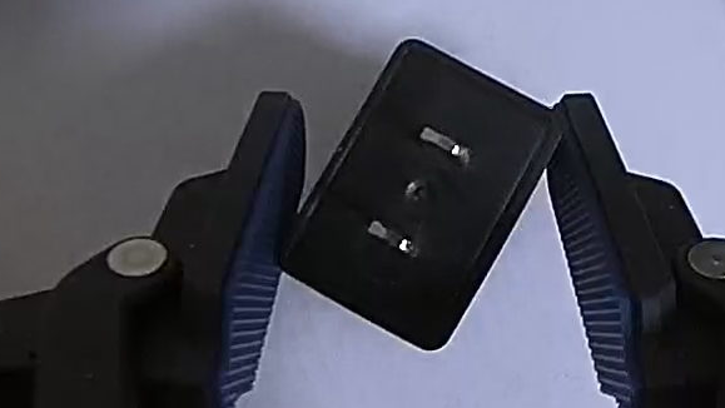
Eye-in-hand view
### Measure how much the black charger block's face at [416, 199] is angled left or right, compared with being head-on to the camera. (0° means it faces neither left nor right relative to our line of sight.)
Left by 2 degrees

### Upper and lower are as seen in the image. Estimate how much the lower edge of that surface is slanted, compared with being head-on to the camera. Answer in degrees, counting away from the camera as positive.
3

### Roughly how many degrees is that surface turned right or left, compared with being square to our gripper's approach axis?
Left by 3 degrees

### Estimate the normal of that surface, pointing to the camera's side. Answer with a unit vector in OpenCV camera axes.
x=-0.11, y=0.06, z=-0.99

